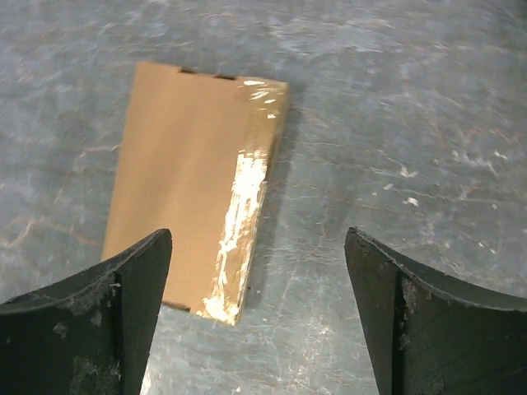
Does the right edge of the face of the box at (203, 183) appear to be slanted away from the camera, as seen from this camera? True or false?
false
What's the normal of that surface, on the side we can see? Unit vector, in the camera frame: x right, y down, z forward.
(-0.20, 0.03, -0.98)
